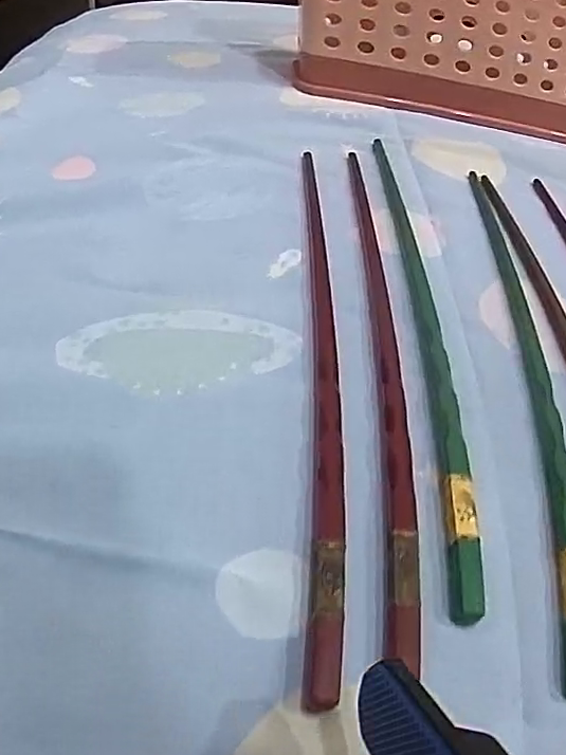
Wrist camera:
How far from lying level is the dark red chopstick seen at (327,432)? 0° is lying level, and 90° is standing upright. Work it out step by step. Ends: lower (319,713); upper (305,152)
Axis, upper to lower (right, down, forward): x=-0.02, y=0.72, z=-0.70
Up: x=0.11, y=-0.69, z=-0.71
Result: 0°
